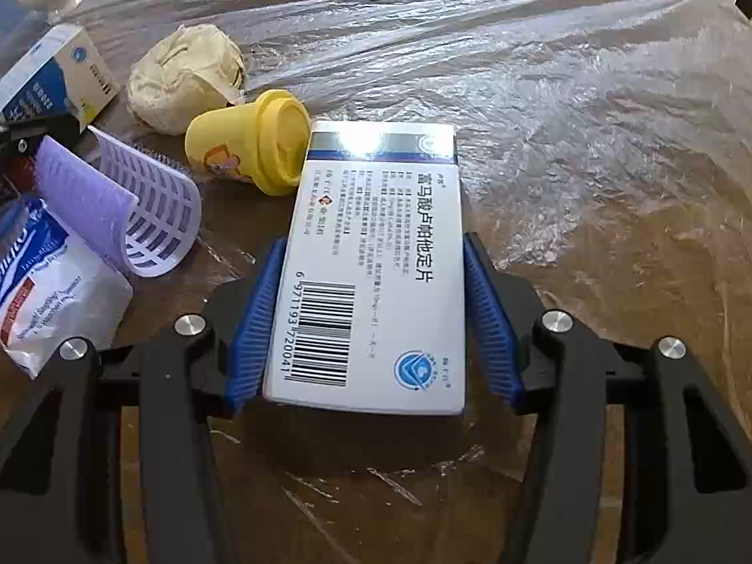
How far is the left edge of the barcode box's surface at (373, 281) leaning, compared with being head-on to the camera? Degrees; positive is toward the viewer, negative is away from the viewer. -2
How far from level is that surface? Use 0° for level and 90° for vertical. 3 degrees
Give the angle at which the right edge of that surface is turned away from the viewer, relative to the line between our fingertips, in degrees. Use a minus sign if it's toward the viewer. -2
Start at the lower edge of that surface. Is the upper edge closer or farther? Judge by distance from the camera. farther
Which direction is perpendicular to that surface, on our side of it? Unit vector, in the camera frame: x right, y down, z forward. (-0.03, -0.36, -0.93)
